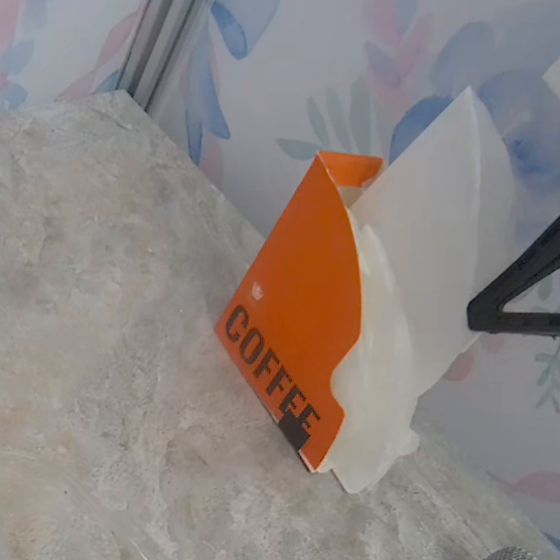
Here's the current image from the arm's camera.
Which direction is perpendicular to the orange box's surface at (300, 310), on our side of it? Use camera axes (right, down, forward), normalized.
(-0.68, 0.10, -0.72)

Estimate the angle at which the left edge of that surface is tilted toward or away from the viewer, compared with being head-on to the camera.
42° away

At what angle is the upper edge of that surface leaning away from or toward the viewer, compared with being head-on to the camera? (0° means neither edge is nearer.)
9° toward

